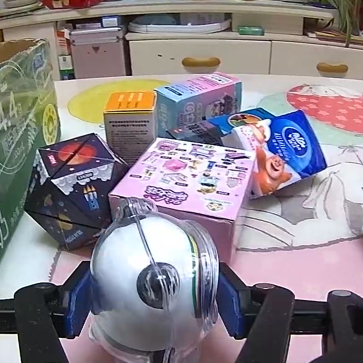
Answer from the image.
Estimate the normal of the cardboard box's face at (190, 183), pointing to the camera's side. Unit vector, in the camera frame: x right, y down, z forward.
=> (0.00, -0.78, -0.62)
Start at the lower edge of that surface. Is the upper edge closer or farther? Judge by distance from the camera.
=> farther
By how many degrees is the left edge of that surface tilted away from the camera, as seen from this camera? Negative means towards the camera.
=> -1
